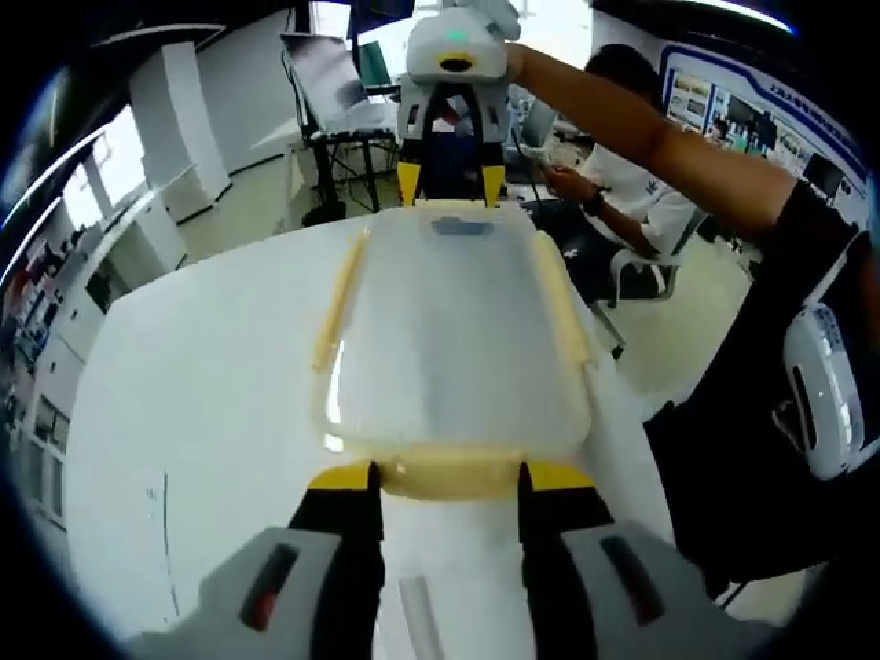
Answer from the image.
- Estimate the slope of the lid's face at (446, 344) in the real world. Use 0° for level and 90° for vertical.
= 4 degrees.
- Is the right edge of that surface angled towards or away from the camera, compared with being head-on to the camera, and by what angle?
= 1 degree towards.
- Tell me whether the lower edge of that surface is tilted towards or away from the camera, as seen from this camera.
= Towards.
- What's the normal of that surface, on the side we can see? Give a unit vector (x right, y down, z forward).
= (-0.04, -0.55, -0.83)
